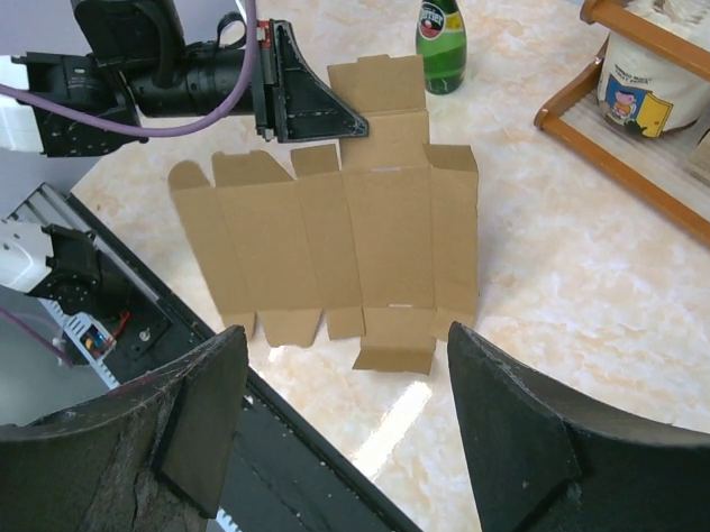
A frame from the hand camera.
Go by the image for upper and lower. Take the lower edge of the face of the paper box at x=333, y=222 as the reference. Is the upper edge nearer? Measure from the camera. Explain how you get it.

Normal (right, down, forward): [-0.08, 0.55, -0.83]
Result: yes

